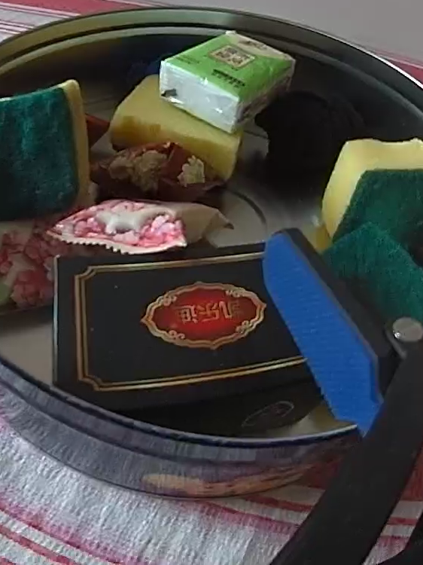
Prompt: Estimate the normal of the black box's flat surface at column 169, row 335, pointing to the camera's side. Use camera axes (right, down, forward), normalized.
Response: x=0.20, y=-0.58, z=-0.79

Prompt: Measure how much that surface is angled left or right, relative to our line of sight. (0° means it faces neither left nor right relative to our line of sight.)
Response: 10 degrees right

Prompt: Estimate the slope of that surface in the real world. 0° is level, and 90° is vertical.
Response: 1 degree

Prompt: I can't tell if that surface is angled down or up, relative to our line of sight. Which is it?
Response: Up

